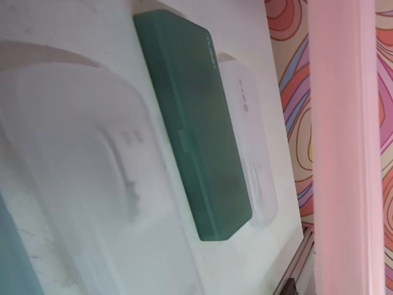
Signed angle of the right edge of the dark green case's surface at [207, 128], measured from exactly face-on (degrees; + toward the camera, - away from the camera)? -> -52
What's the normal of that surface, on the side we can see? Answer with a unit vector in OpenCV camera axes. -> (0.76, -0.14, -0.64)
